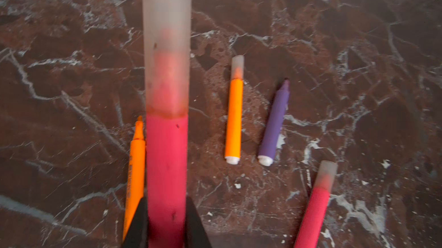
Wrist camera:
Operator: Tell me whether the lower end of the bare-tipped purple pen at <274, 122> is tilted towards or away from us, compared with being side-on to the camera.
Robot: Towards us.
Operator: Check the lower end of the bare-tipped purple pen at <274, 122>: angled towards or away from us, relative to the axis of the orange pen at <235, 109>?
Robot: Towards us.
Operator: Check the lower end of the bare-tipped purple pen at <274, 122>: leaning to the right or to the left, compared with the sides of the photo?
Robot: To the left.
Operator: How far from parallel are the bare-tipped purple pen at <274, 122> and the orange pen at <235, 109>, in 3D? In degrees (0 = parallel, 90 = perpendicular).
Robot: 16 deg.
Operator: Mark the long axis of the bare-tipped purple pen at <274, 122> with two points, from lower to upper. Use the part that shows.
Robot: <263, 165> and <286, 78>
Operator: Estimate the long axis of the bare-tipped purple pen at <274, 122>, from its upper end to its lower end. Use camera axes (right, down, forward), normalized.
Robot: x=-0.36, y=0.82, z=-0.45
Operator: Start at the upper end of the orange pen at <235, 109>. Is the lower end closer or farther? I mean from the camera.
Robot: Closer.
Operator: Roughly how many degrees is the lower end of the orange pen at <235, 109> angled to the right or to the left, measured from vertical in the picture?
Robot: 4 deg to the left.
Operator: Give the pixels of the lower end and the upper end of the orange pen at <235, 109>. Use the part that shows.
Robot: <231, 164> and <239, 55>
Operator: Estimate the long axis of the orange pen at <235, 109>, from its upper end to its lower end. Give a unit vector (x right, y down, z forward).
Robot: x=-0.11, y=0.92, z=-0.37
